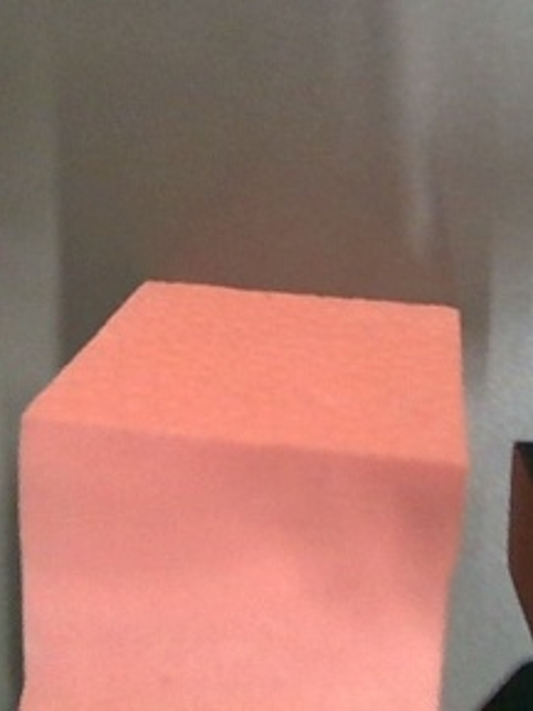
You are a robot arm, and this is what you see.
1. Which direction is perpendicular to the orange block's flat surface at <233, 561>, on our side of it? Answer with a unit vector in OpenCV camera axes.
x=-0.15, y=0.34, z=-0.93
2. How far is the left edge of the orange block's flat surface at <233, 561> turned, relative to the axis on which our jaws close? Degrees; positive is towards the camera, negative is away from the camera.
-7
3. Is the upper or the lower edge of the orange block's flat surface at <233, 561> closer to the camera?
upper
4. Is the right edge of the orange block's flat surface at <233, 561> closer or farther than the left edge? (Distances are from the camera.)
closer
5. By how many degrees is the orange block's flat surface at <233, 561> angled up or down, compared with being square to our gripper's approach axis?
down by 2°
